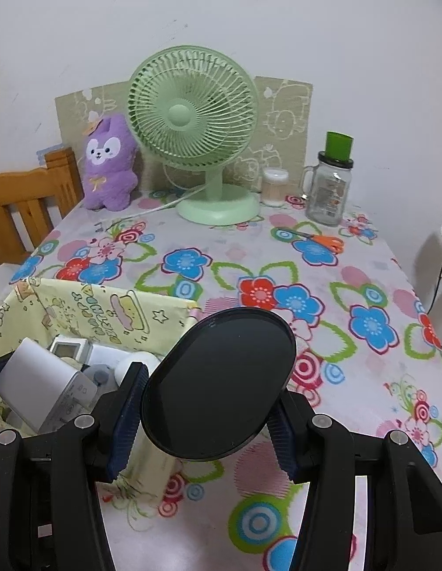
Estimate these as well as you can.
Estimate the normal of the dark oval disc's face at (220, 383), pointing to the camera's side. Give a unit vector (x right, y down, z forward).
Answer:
(-0.26, -0.77, -0.58)
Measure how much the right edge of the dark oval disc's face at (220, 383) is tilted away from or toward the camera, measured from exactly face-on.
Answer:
17 degrees toward the camera.
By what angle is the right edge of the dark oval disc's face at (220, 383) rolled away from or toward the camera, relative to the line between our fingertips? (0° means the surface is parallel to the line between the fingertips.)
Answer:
18 degrees toward the camera.
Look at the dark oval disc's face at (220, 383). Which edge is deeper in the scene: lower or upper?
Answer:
The upper edge.
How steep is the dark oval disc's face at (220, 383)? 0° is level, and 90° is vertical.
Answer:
17 degrees.
